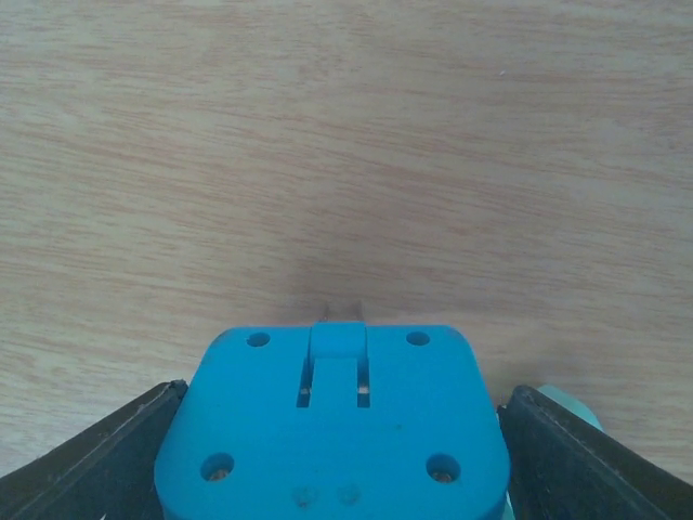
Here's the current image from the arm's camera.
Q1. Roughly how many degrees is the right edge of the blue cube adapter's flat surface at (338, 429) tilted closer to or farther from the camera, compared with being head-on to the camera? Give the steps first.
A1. Normal (right, down, forward): [-0.01, -0.89, -0.45]
Result: closer to the camera by 2°

